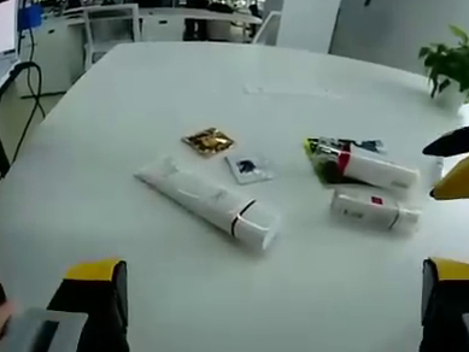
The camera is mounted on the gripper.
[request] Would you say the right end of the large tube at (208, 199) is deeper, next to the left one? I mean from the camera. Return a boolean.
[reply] false
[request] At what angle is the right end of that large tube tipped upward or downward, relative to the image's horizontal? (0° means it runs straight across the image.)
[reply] 29° down
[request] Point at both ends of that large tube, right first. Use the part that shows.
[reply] (275, 234) and (143, 160)
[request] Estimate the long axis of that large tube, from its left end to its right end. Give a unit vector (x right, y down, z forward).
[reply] x=0.75, y=0.32, z=-0.58
